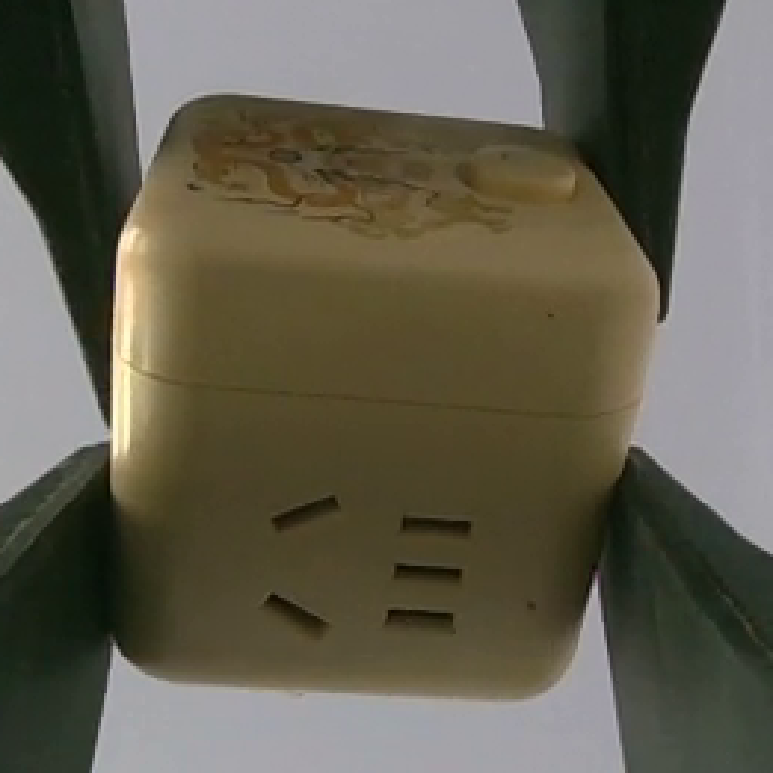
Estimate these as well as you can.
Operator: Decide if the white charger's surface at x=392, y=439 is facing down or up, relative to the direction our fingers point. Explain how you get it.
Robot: Normal (right, down, forward): (0.06, 0.43, -0.90)
Fingers: (0.01, -0.80, 0.60)
Result: Up.
